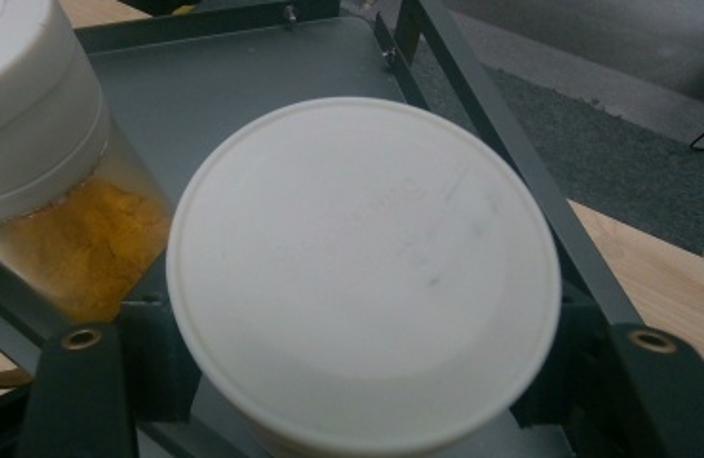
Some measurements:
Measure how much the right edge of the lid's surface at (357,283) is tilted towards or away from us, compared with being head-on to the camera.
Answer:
Away by 7°.
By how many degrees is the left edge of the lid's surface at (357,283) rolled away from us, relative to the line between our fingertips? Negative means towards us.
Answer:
1
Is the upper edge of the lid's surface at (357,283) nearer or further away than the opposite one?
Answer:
Further away.
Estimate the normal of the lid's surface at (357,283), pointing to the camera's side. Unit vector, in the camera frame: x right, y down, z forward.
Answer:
[0.11, -0.44, -0.89]
